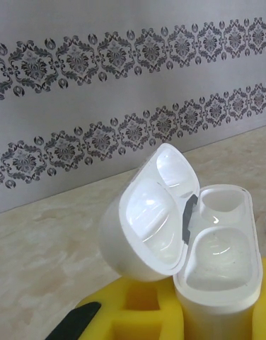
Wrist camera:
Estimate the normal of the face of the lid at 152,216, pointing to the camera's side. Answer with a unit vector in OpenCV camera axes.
x=0.61, y=-0.55, z=-0.57

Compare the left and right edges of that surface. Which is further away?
right

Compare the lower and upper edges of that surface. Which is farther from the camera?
upper

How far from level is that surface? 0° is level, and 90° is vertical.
53°

